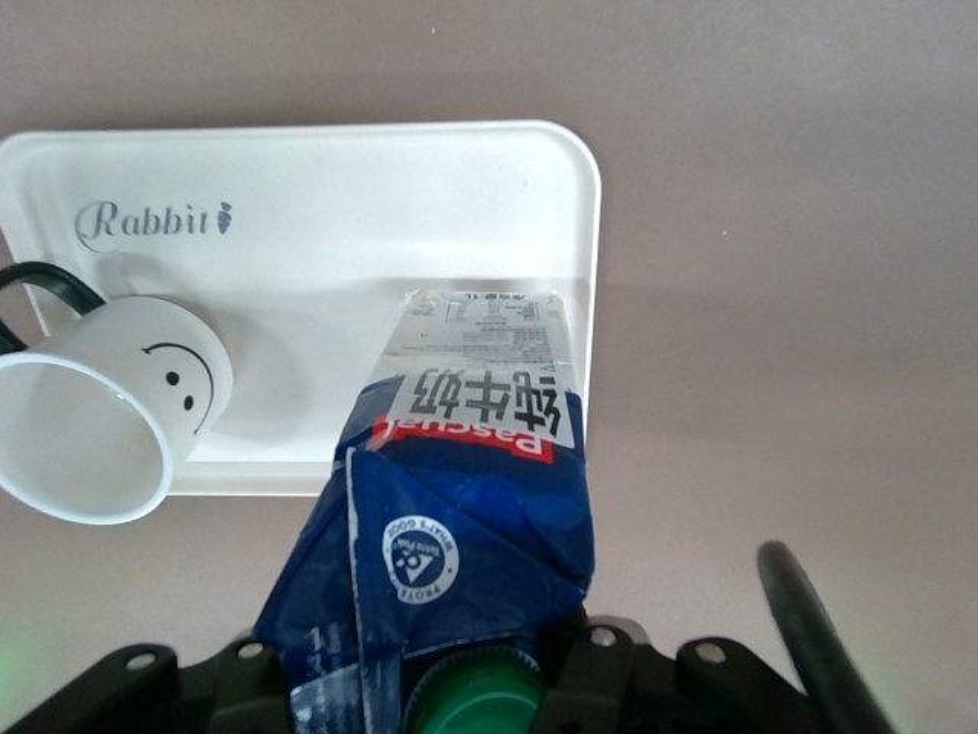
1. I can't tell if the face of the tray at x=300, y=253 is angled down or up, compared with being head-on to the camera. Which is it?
Down.
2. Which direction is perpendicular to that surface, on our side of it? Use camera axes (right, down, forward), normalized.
x=-0.03, y=0.45, z=-0.89
